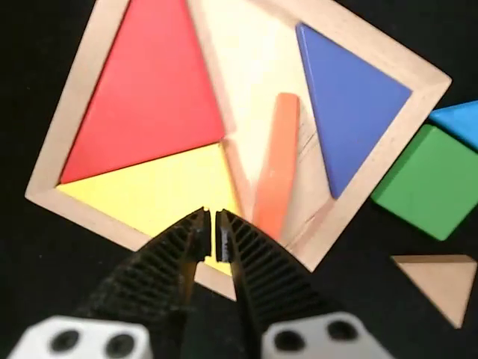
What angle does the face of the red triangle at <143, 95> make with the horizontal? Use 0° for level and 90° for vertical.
3°

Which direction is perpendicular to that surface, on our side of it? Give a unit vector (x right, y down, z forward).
[0.00, 0.30, -0.95]

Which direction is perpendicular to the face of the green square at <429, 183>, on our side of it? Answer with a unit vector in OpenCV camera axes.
[-0.07, 0.29, -0.96]

